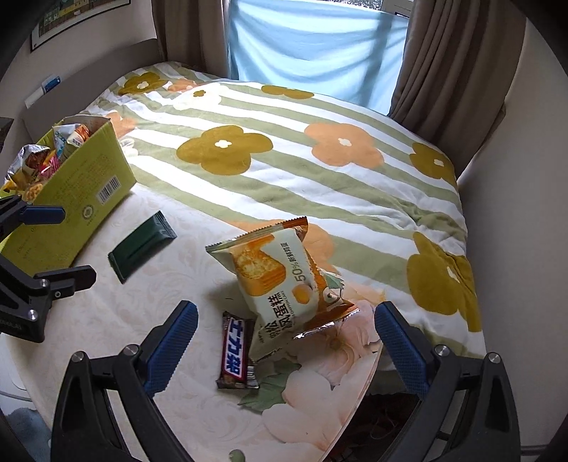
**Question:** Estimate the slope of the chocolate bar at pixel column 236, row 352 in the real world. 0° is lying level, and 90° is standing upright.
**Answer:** 0 degrees

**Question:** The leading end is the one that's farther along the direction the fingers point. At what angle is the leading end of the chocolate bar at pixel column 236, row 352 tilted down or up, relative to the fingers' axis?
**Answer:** Up by 44 degrees

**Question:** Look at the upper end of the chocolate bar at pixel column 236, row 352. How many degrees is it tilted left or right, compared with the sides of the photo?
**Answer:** Right by 1 degree

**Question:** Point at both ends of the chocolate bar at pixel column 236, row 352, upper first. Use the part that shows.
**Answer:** column 237, row 312 and column 236, row 391

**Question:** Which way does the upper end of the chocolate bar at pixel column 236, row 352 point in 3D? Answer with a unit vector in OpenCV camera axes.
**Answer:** (-0.03, -0.82, 0.57)

